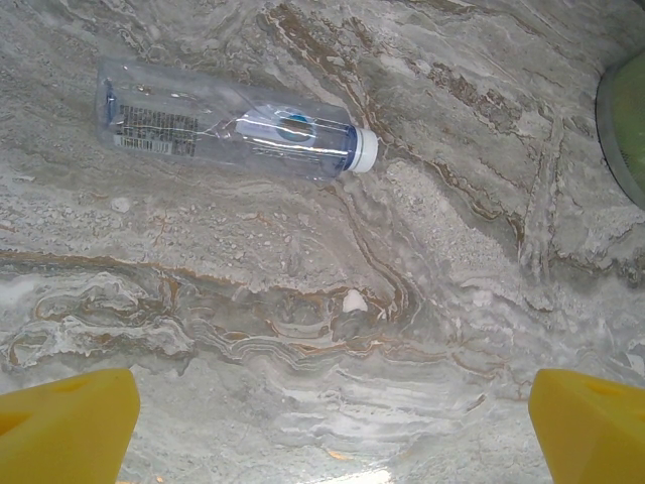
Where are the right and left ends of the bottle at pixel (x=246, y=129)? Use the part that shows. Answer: (x=376, y=156) and (x=96, y=98)
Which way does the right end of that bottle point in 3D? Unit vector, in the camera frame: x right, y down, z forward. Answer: [0.90, 0.08, 0.44]
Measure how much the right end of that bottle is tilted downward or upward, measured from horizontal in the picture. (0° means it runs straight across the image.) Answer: Downward by 12°.
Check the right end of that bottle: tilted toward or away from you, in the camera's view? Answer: Away from me.
